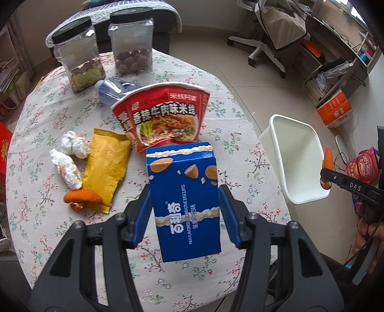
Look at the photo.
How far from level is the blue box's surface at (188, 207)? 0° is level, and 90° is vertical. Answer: 19°
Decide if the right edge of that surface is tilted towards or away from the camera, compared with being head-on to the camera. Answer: away
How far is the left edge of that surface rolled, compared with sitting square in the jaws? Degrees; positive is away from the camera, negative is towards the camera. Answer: -6
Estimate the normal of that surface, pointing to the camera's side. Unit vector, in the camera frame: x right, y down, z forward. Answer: x=0.17, y=-0.05, z=-0.98
